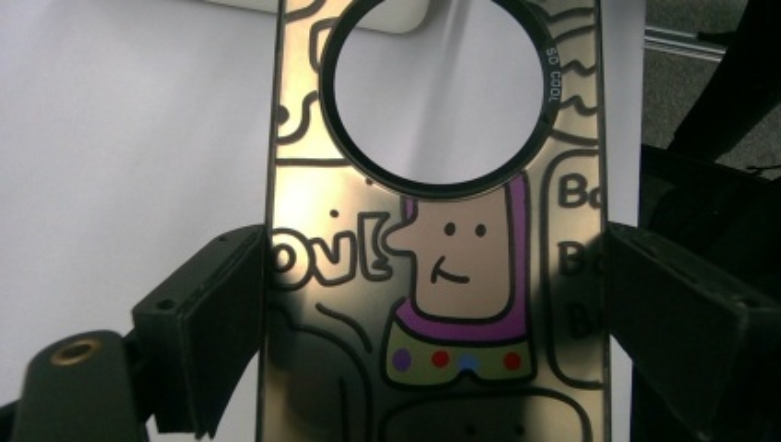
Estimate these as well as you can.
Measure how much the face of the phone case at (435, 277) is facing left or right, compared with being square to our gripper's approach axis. 1 degree left
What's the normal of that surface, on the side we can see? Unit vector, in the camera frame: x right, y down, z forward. (-0.02, -0.12, -0.99)
